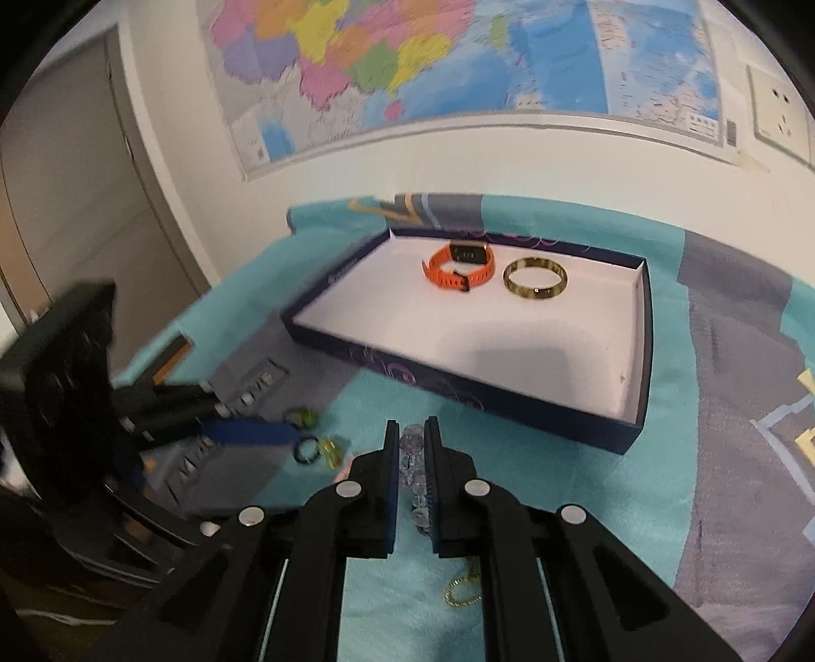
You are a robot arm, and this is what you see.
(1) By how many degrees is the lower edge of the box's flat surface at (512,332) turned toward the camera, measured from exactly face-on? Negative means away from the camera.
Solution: 47
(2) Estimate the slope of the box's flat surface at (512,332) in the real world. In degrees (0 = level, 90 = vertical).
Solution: 1°
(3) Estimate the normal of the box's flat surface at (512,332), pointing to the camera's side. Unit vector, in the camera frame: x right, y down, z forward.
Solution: (-0.24, -0.73, -0.64)
